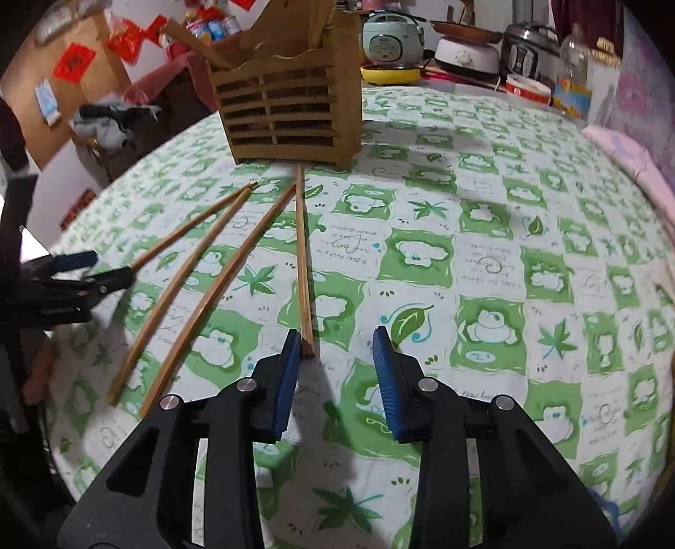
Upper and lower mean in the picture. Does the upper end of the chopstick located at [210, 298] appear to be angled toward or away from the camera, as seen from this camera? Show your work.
Ends: upper [295, 185]; lower [143, 418]
Axis, lower to upper (right, down, forward): (0.35, -0.76, 0.55)
Result: away from the camera
